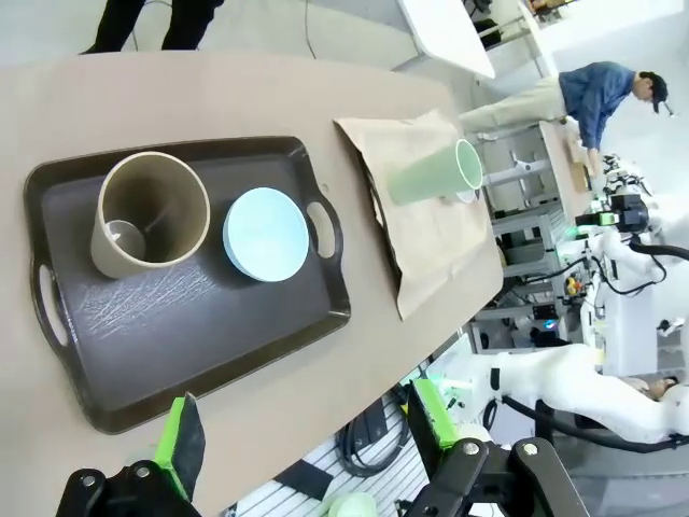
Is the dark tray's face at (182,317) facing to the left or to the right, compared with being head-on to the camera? Right.
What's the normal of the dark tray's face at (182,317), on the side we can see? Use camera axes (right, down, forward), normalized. [0.70, -0.14, -0.70]
